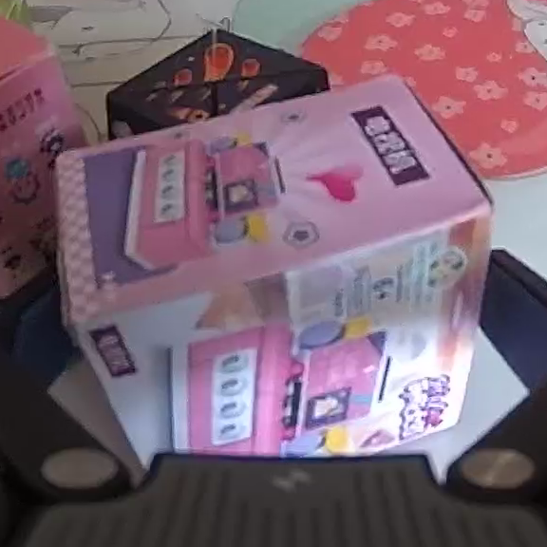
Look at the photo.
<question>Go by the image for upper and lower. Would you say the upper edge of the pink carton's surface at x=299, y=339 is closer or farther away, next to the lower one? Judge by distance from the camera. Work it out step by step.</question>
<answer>Normal (right, down, forward): x=0.26, y=0.64, z=-0.72
Result: closer</answer>
